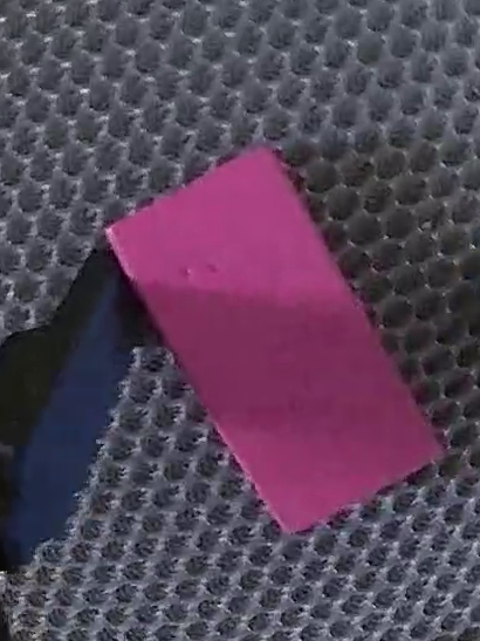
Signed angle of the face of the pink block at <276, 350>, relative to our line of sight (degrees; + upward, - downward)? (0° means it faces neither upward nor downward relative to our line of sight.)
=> -13
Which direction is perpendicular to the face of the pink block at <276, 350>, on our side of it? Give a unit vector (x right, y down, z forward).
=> (-0.06, 0.19, -0.98)
